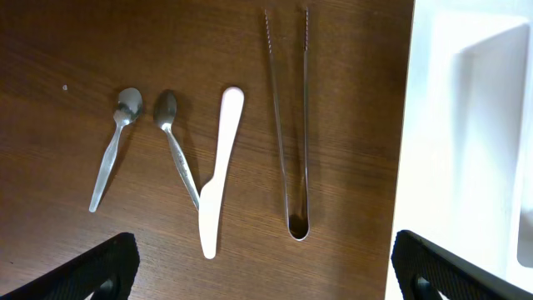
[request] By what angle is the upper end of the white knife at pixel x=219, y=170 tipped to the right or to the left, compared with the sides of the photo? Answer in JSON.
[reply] {"direction": "right", "degrees": 11}
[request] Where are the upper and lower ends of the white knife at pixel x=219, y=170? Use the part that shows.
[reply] x=236, y=87 and x=201, y=257
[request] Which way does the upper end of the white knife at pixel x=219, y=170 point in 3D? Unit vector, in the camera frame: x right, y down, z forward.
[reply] (0.20, -0.98, 0.01)
